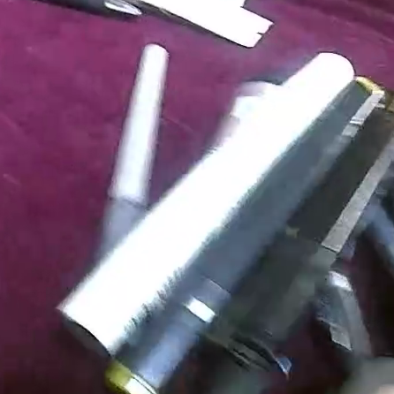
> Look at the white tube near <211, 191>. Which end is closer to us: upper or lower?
The lower end.
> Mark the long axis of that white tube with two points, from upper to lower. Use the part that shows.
<344, 58> and <83, 333>
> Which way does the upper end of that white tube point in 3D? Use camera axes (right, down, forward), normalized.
x=0.56, y=-0.61, z=0.55
